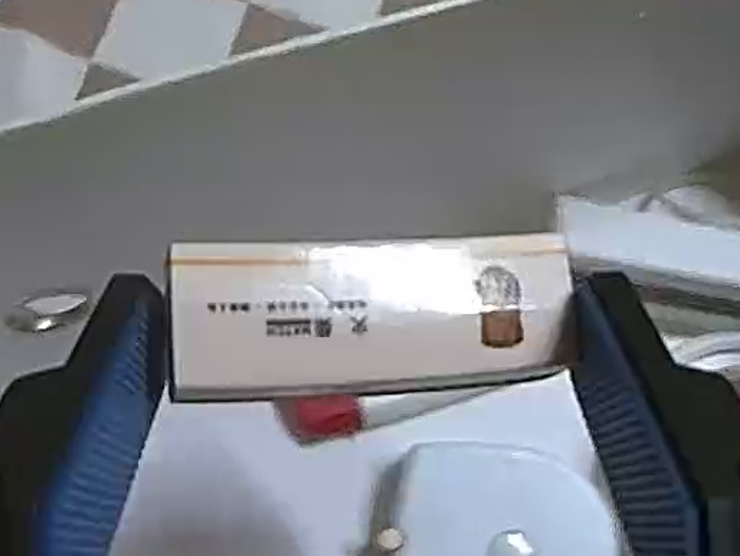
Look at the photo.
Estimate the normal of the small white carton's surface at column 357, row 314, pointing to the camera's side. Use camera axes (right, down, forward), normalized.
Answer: x=0.20, y=-0.10, z=-0.98
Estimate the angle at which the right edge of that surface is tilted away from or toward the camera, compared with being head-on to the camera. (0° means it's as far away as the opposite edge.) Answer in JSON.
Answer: {"direction": "away", "degrees": 11}
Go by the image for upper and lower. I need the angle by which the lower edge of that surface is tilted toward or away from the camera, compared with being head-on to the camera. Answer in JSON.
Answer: {"direction": "toward", "degrees": 3}
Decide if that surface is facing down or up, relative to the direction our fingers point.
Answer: Up
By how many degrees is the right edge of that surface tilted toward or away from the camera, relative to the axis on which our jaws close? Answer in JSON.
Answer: {"direction": "away", "degrees": 10}
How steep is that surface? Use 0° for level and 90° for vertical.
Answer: 16 degrees
